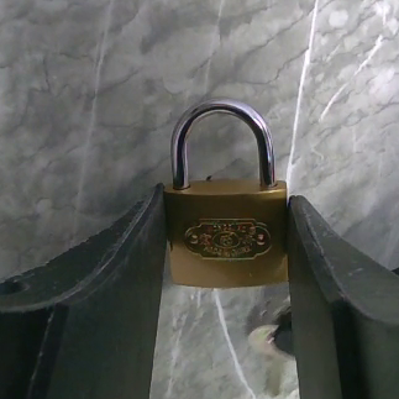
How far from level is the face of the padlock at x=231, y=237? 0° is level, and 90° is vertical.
36 degrees
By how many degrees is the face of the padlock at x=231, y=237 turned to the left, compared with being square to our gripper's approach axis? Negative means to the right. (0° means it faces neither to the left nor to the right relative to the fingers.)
-1
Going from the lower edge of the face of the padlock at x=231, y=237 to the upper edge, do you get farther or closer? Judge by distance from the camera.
Closer
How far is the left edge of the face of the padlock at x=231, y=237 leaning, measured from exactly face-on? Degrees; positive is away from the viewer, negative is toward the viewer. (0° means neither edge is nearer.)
2
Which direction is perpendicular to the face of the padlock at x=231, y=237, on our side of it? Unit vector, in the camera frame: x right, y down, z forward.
x=-0.09, y=0.43, z=-0.90
